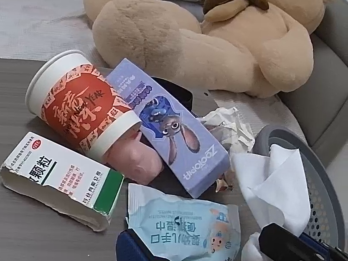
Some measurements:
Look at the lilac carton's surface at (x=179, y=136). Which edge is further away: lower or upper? the upper edge
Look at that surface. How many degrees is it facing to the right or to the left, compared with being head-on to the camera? 15° to the left
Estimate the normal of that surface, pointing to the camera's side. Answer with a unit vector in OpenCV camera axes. (-0.27, -0.40, -0.88)
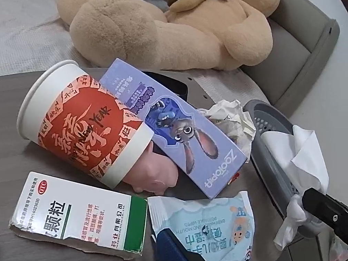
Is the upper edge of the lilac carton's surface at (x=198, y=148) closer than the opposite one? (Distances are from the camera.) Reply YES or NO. NO
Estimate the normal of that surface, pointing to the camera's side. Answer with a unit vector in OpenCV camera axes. (-0.15, -0.24, -0.96)
